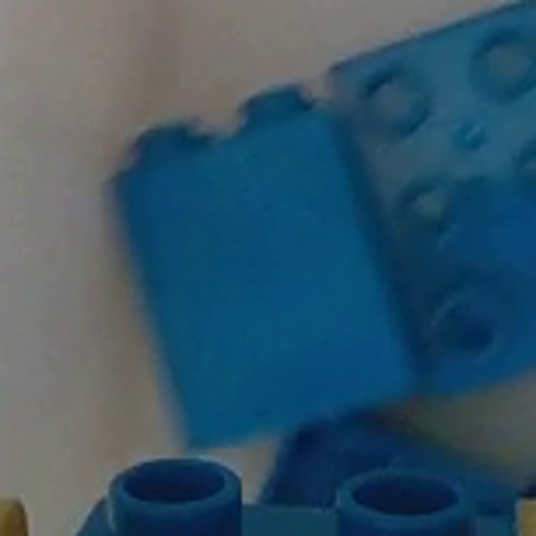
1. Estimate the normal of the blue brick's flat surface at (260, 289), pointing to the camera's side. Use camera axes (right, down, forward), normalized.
(-0.16, -0.01, -0.99)
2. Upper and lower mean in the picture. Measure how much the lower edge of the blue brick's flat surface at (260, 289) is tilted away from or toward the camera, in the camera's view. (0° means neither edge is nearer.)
0°
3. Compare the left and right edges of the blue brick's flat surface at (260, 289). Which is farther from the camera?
The left edge
